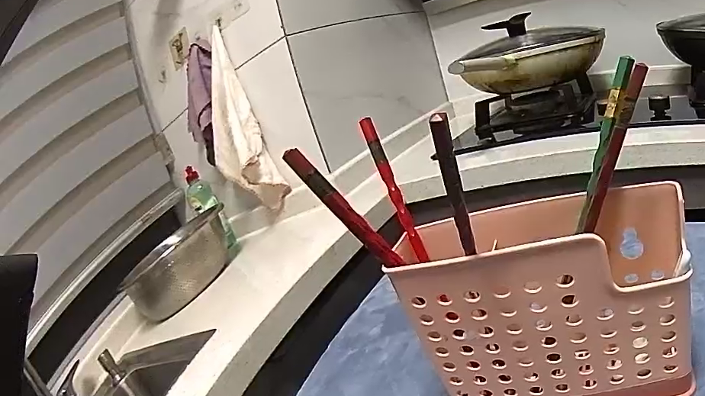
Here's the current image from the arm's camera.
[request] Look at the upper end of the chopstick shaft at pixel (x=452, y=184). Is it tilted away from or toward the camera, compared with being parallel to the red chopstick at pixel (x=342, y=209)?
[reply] toward
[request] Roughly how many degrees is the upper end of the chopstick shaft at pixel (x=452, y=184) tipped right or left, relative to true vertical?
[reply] right by 3 degrees
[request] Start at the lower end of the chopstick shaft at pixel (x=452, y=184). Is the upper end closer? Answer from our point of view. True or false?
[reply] true
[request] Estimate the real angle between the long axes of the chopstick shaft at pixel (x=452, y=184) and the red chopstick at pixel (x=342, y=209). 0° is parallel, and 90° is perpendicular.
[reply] 30 degrees
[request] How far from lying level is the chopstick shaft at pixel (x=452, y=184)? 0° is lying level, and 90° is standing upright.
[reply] 66 degrees
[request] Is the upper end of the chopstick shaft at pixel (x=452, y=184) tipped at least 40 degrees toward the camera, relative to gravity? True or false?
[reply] false
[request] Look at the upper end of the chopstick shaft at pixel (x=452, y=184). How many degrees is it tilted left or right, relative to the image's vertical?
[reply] left by 14 degrees
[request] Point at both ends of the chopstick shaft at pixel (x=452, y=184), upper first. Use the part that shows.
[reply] (x=436, y=112) and (x=471, y=255)
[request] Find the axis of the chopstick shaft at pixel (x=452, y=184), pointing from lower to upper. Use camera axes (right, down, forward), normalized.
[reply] [-0.37, -0.71, -0.59]
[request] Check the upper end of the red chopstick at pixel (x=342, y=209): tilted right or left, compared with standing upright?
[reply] left
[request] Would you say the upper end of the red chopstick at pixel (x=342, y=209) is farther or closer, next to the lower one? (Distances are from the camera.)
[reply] closer
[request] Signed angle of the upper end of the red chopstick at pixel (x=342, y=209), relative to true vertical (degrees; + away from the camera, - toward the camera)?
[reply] 2
